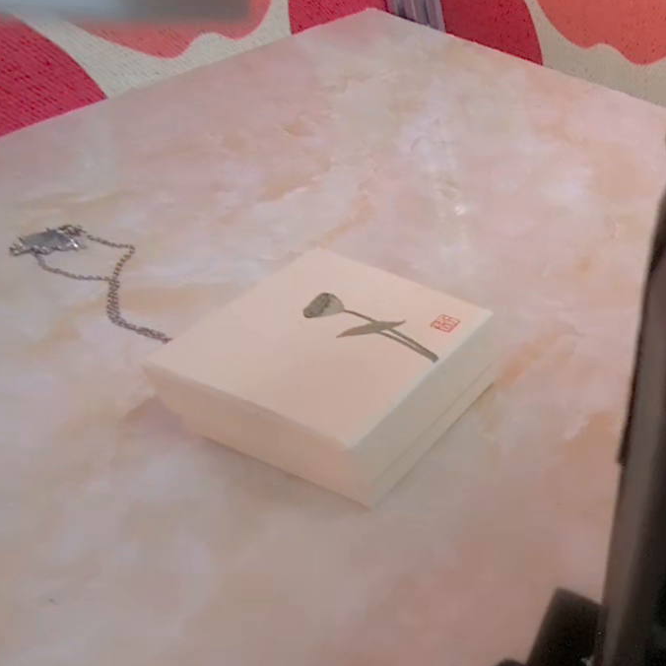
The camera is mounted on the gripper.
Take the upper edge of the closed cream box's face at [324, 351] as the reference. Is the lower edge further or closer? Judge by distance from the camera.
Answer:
closer
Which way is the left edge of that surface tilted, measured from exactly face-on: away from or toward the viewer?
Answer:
away
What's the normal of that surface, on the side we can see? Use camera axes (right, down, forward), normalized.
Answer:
(-0.26, -0.79, -0.56)
